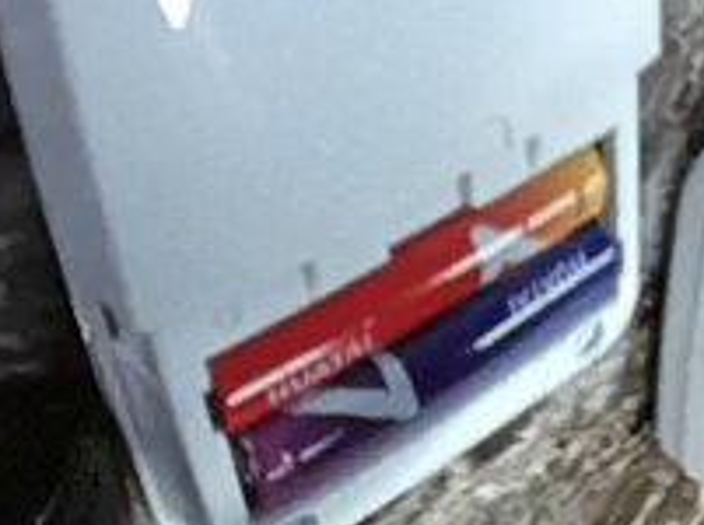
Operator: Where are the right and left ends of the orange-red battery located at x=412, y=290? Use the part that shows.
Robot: x=609, y=168 and x=209, y=404
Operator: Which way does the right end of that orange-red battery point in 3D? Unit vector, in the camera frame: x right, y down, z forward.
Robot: x=0.81, y=-0.46, z=0.37
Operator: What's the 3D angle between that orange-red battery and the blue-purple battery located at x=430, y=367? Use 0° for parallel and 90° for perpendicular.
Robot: 1°
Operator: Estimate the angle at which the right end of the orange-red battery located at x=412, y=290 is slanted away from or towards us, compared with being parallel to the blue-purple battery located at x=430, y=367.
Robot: 1° towards
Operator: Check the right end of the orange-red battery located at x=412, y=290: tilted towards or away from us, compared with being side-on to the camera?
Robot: away
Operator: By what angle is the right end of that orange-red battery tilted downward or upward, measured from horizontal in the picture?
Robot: 30° up
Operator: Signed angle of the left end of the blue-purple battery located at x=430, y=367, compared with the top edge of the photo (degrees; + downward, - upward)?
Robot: 31
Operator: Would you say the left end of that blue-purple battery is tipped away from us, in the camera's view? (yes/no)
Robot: no
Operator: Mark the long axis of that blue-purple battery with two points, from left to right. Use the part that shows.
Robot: x=236, y=477 and x=620, y=247
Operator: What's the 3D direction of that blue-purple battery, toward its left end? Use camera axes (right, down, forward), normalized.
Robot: x=-0.81, y=0.44, z=-0.38
